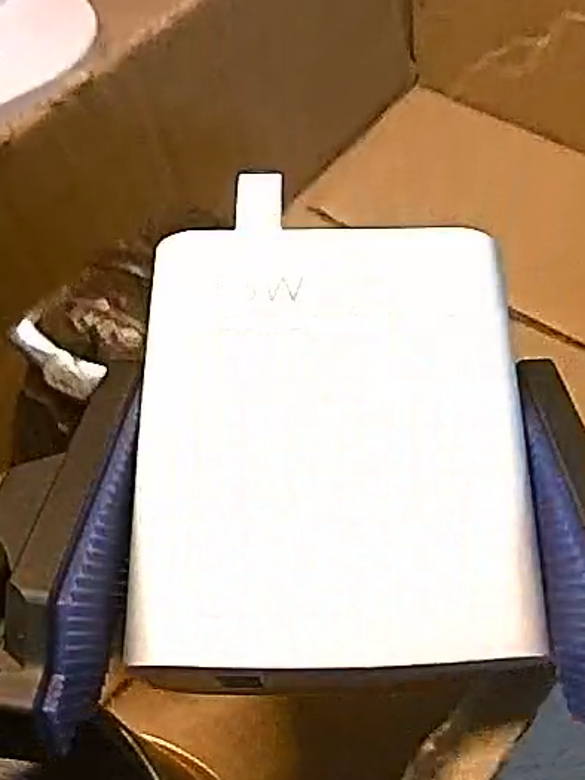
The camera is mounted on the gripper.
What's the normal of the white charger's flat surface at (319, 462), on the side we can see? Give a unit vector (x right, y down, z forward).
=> x=-0.03, y=-0.41, z=-0.91
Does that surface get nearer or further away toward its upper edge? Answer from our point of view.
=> Further away.
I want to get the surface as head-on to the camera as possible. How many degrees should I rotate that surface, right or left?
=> 0 degrees.
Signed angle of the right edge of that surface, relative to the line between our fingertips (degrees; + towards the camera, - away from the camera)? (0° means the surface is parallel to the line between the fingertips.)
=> 0
